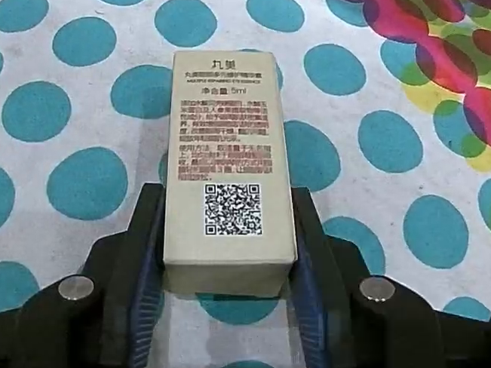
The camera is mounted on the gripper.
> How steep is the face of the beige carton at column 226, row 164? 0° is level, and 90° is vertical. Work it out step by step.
Normal (right, down, forward): (0.05, -0.43, -0.90)
Up: (0.13, -0.44, -0.89)
Result: 5 degrees
